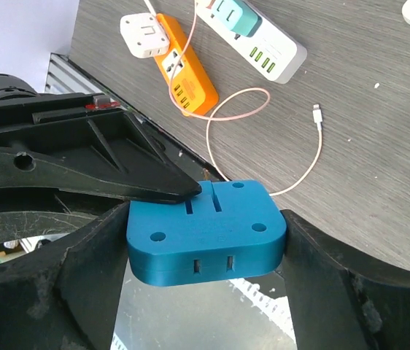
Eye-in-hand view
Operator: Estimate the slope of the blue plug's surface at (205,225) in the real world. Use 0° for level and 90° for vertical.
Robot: 75 degrees
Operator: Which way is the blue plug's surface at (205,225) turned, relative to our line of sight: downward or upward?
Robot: up
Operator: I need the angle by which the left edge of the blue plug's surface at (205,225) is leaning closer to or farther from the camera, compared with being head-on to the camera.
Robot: 1 degree closer
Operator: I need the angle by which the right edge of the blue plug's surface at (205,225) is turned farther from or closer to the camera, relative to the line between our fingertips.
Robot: 1 degree farther
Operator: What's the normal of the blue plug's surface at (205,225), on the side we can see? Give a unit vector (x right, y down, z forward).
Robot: (0.01, -0.88, -0.48)
